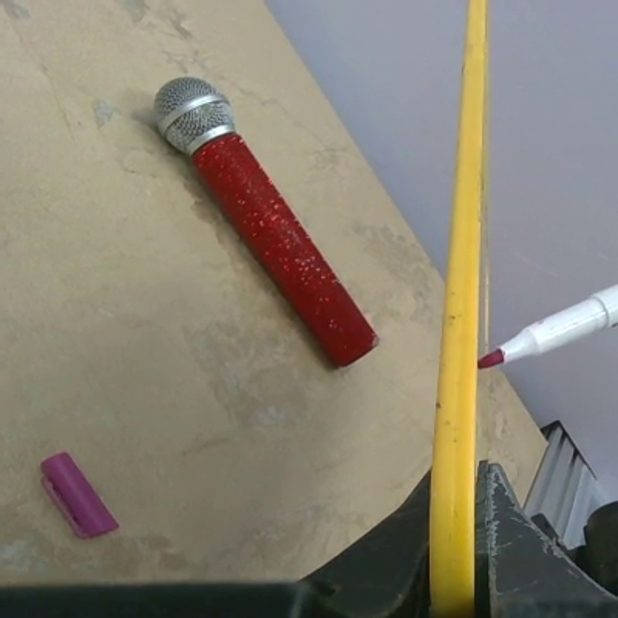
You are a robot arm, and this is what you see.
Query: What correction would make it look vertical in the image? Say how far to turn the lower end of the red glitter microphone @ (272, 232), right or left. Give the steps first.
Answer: Ends: lower (359, 358); upper (169, 81)
Result: Turn it left by 34°.
